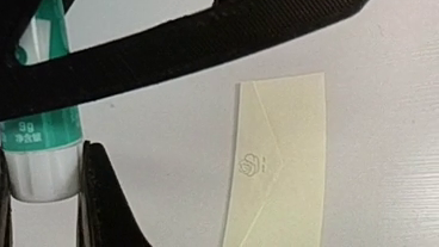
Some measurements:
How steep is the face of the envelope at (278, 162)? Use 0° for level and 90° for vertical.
0°.
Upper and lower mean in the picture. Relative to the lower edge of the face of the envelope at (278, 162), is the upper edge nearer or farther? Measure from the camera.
Farther.
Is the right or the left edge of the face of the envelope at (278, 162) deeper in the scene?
Left.
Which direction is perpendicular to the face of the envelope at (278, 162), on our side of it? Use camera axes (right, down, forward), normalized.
(-0.29, -0.29, -0.91)
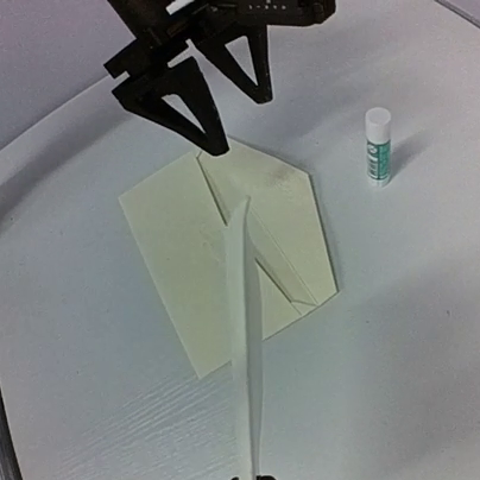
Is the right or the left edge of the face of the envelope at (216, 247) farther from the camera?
Left.
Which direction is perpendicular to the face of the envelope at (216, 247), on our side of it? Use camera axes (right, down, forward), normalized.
(-0.27, -0.47, -0.84)
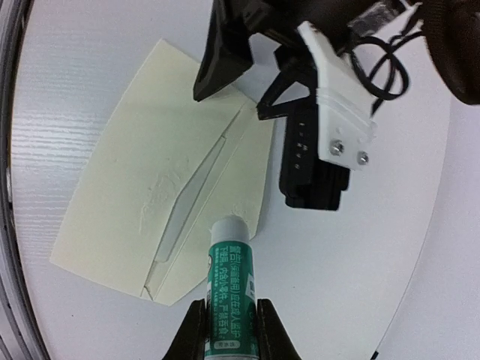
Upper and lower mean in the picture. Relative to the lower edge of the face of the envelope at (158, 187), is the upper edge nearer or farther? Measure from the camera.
Nearer.
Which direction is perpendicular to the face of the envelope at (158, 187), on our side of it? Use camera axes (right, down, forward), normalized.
(0.41, 0.22, -0.89)
